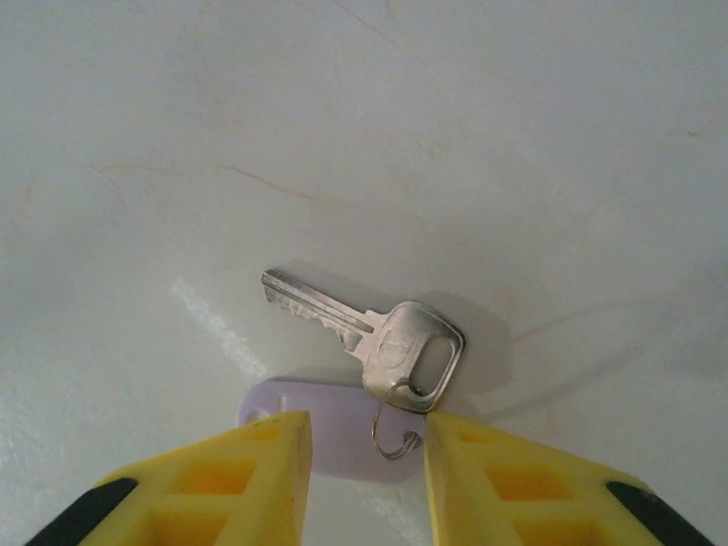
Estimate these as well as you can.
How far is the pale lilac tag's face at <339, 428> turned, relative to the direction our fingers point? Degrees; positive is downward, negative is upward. -24
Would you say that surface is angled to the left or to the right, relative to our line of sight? Left
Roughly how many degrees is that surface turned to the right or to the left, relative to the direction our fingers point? 14° left
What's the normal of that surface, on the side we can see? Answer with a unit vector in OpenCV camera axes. (-0.23, 0.05, -0.97)
